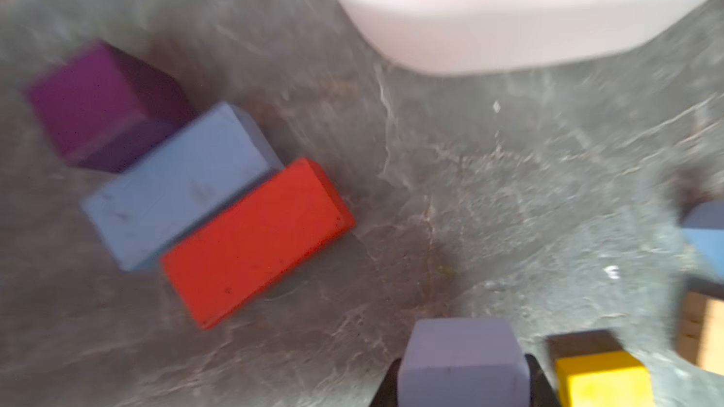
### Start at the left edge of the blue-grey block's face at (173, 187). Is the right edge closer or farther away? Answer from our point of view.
Closer

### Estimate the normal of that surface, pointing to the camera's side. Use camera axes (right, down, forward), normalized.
[-0.24, 0.00, -0.97]

